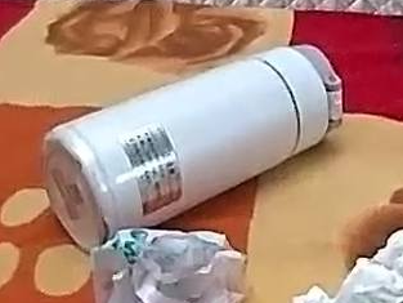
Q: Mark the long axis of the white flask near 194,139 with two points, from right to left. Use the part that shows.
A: 339,79 and 51,202
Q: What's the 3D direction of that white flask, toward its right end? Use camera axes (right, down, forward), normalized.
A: [0.78, -0.33, 0.53]
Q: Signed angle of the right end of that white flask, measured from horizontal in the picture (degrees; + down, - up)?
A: -23
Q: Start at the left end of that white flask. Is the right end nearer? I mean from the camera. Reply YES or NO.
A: NO
